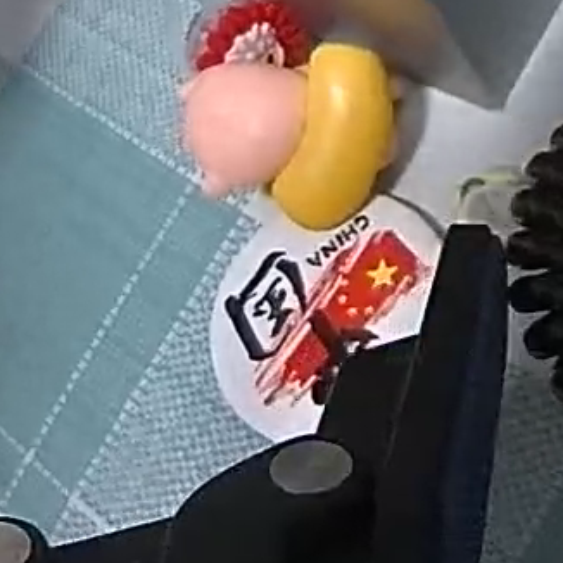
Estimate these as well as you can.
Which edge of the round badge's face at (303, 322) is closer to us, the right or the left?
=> Right
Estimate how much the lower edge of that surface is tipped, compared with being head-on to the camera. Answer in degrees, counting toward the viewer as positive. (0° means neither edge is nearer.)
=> 22
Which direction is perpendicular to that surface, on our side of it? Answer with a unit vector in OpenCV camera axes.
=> [-0.51, -0.36, -0.78]
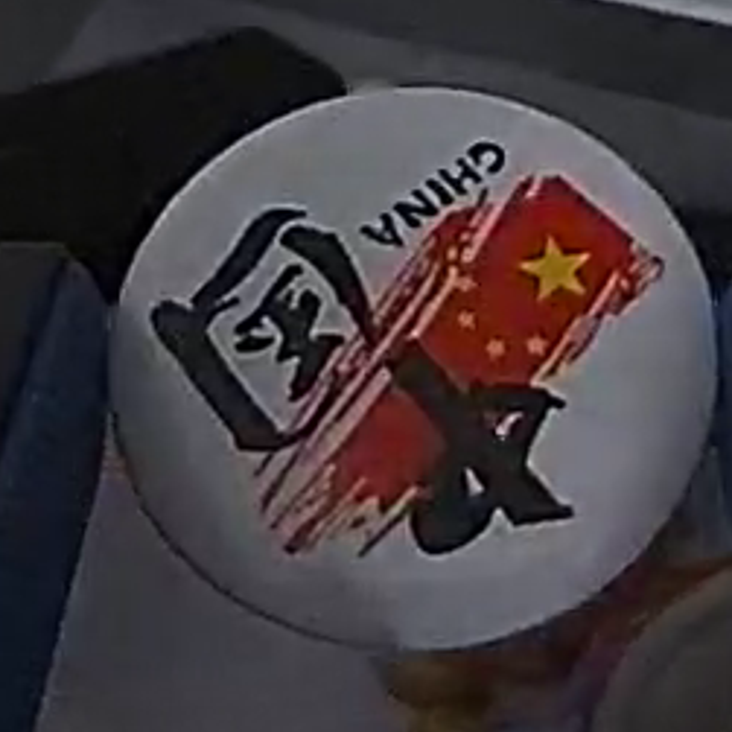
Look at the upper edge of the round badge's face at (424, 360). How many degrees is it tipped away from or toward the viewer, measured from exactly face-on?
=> Away by 18 degrees
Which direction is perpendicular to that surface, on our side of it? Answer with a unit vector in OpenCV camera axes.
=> [-0.04, -0.31, -0.95]
